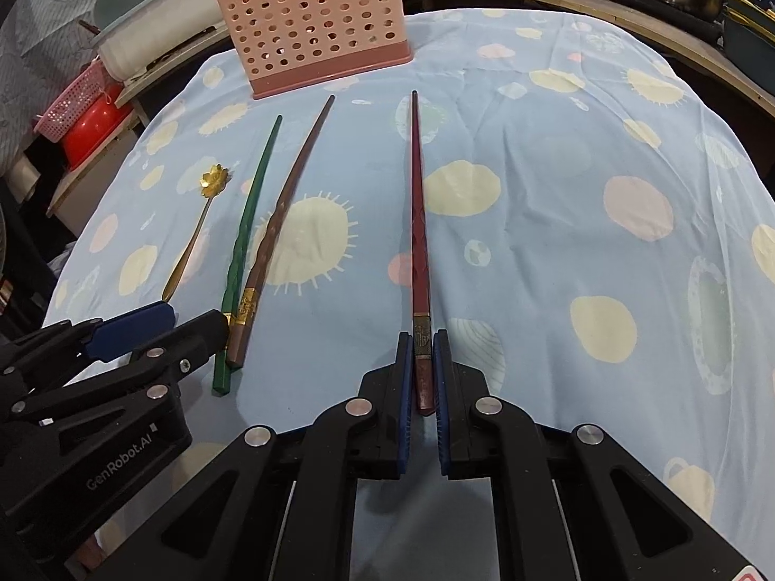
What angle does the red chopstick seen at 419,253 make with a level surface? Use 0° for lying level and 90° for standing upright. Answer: 3 degrees
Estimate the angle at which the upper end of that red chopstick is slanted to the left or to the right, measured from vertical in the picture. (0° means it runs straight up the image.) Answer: left by 2 degrees
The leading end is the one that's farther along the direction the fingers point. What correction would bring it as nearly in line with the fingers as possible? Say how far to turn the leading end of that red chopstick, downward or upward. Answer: turn it down by 38 degrees
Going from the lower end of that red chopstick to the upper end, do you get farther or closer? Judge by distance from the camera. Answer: farther
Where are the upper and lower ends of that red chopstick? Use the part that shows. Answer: 414,91 and 425,415
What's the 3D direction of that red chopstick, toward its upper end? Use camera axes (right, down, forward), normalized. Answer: x=0.03, y=-0.84, z=0.54
